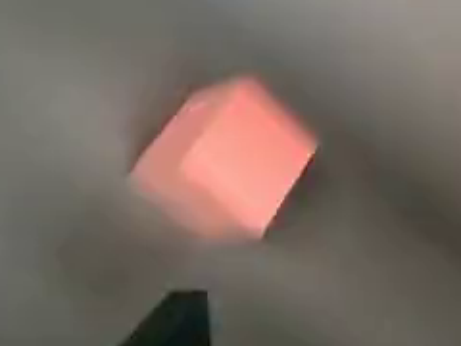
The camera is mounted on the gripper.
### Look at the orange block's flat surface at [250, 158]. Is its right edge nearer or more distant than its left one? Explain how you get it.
Normal (right, down, forward): [0.49, -0.11, -0.86]
Result: More distant.

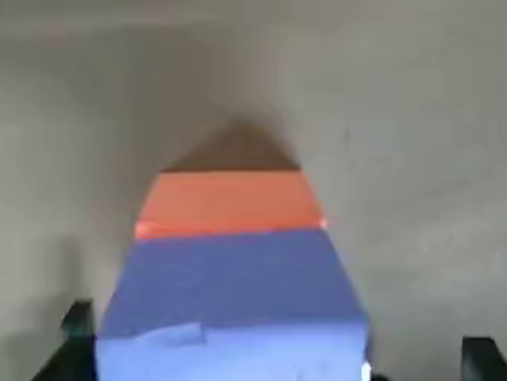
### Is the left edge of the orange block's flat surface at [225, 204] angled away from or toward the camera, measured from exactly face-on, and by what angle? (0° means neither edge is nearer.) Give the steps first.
Normal (right, down, forward): [-0.01, -0.96, -0.26]
Result: Away from the camera by 3°.

